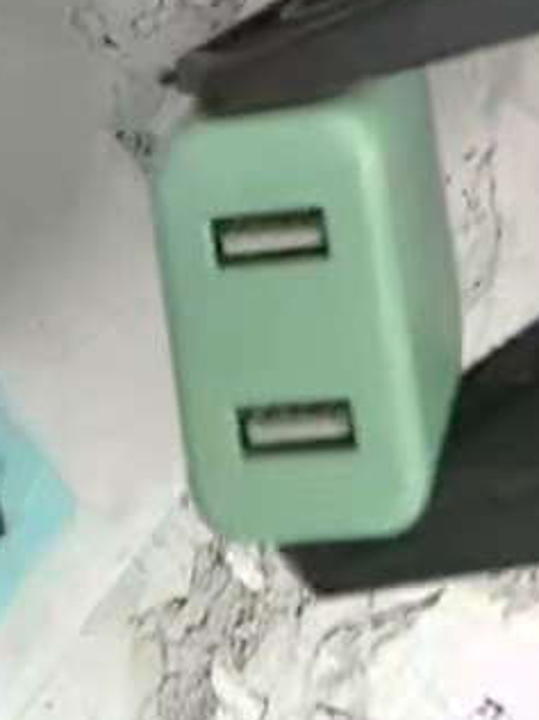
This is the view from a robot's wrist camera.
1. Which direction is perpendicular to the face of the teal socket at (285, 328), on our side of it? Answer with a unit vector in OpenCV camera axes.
(-0.17, 0.37, -0.91)
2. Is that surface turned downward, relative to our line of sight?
Yep.
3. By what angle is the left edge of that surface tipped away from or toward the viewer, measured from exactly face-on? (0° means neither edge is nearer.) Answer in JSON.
{"direction": "away", "degrees": 10}
